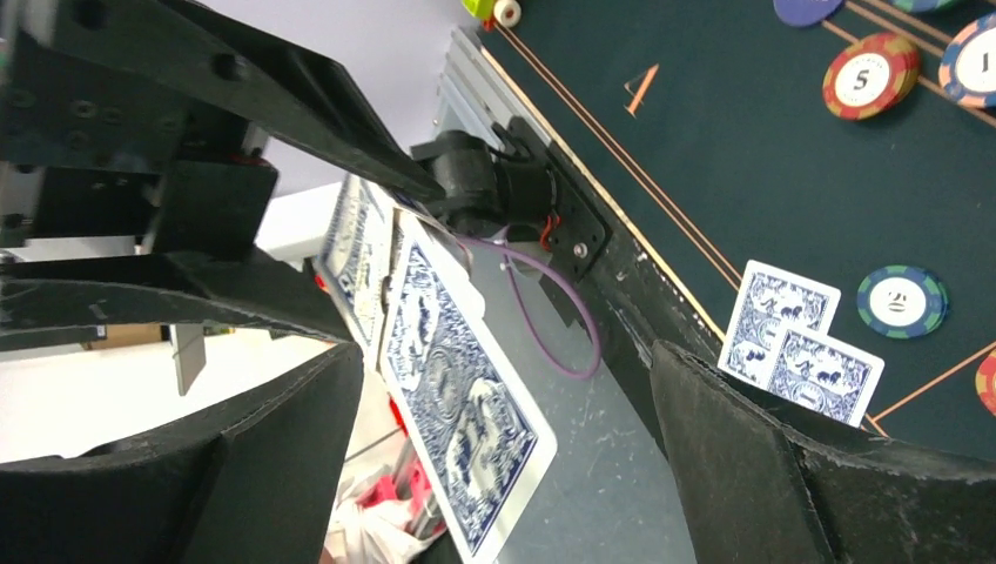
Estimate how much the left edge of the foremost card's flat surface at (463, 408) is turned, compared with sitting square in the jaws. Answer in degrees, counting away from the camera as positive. 55
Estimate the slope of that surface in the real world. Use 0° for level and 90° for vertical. 4°.
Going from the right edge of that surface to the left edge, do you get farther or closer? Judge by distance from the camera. Farther.
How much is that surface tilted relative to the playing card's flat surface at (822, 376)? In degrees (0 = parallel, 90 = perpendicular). 4°.
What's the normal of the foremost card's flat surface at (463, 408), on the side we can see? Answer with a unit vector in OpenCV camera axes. x=-0.83, y=0.03, z=-0.56
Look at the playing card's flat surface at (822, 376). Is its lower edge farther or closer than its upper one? Farther.
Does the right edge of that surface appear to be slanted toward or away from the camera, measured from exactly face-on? Toward.
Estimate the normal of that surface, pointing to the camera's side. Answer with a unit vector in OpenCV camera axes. x=-0.85, y=0.08, z=-0.52
